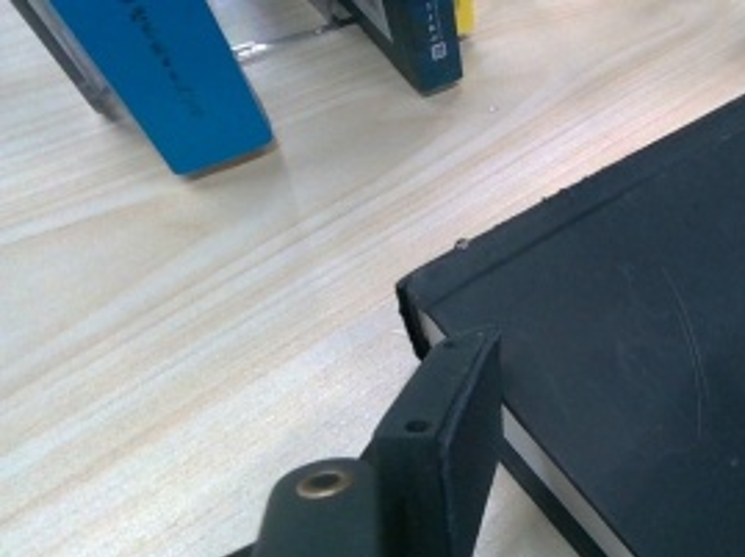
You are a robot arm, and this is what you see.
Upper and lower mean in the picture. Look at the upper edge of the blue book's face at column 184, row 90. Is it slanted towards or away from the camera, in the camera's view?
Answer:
towards the camera
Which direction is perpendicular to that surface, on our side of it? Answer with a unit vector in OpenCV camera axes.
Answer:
(0.38, 0.68, -0.63)
